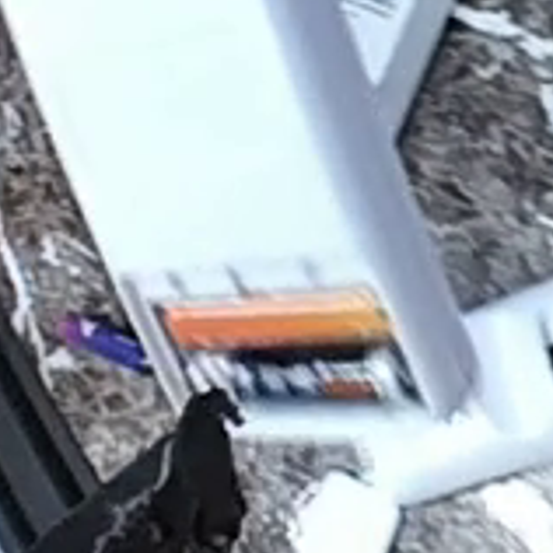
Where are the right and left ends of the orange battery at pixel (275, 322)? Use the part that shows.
(389, 316) and (160, 325)
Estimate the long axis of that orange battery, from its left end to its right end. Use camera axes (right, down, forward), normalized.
[0.80, -0.07, -0.60]
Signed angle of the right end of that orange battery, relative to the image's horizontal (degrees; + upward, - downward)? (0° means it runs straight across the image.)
2
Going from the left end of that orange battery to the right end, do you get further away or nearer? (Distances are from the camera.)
Nearer.
